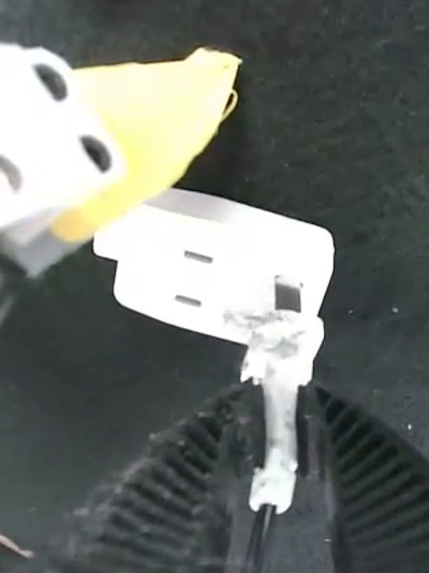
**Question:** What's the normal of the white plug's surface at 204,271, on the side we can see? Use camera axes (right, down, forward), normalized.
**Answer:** x=-0.32, y=0.43, z=-0.84

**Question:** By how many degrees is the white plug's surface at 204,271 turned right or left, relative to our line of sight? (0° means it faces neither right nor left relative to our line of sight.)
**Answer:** 22° left

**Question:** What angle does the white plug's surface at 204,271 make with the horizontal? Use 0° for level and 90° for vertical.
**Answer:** 7°

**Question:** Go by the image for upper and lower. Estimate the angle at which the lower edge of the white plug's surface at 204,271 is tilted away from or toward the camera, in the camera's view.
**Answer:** 25° away from the camera

